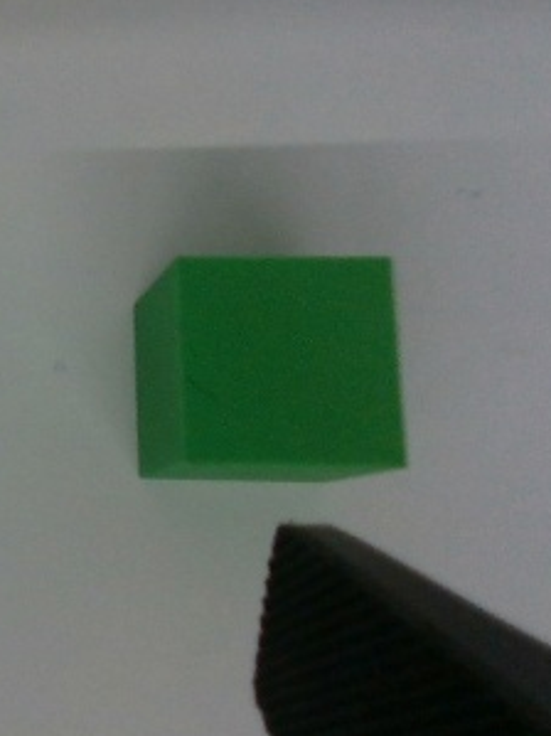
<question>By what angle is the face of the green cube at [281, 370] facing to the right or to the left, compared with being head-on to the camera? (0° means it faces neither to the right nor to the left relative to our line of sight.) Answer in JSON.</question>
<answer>{"direction": "right", "degrees": 18}</answer>
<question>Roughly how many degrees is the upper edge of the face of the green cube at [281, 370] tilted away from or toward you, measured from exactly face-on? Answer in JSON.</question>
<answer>{"direction": "away", "degrees": 7}</answer>
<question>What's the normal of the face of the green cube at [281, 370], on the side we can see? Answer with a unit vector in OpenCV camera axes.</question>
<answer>(0.30, -0.12, -0.95)</answer>
